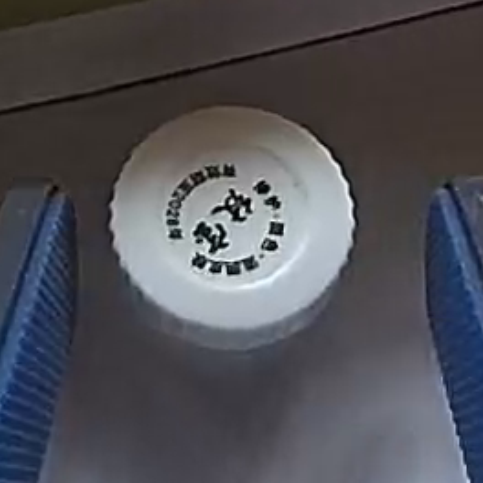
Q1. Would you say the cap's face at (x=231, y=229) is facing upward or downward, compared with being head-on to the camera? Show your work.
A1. Normal (right, down, forward): (0.05, -0.31, -0.95)
Result: Upward.

